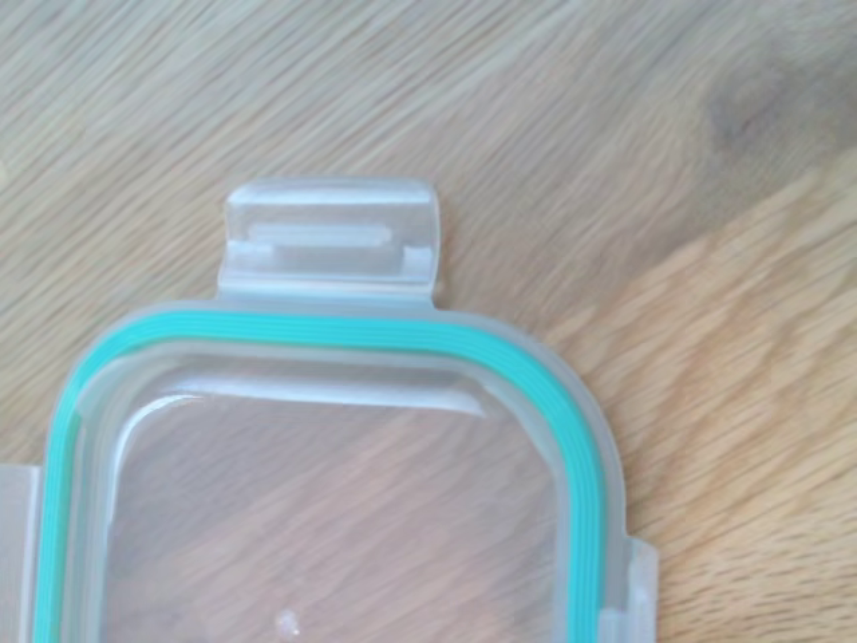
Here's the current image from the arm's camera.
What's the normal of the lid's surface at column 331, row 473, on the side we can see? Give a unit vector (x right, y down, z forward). [-0.33, -0.05, -0.94]
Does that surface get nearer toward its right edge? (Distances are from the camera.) yes
